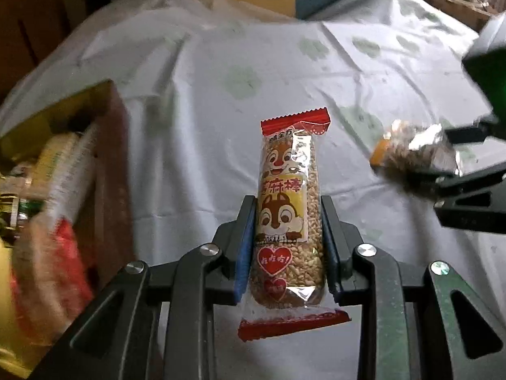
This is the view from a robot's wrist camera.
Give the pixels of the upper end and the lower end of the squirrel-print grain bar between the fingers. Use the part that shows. x=288, y=106 and x=288, y=343
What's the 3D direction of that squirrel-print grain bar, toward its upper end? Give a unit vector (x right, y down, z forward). [0.08, -0.86, 0.51]
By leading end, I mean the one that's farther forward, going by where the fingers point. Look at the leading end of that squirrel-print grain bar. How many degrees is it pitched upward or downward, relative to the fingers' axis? up by 31 degrees
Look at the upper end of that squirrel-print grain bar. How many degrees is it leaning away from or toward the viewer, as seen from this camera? away by 29 degrees
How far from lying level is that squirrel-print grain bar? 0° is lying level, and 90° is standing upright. 0 degrees
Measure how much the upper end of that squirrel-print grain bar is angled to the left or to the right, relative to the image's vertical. 0 degrees
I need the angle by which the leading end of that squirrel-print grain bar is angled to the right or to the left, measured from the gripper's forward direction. 0 degrees
